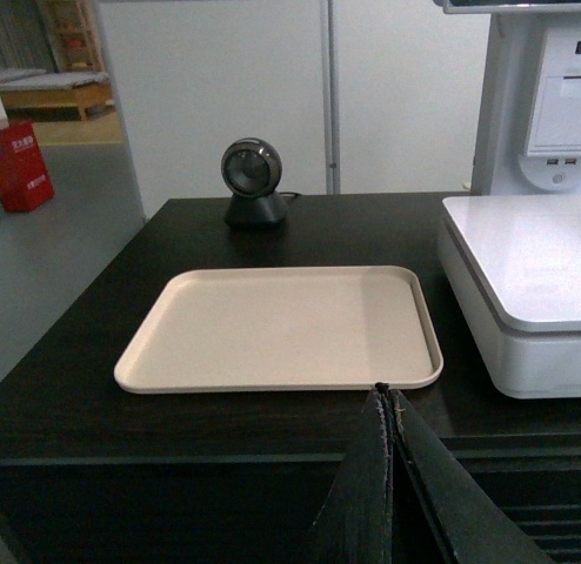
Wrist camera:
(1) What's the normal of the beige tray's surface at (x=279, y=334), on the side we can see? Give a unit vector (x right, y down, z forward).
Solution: [-0.09, -0.87, -0.49]
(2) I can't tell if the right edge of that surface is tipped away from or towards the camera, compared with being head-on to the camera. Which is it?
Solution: towards the camera
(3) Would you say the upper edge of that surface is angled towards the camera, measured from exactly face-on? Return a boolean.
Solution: false
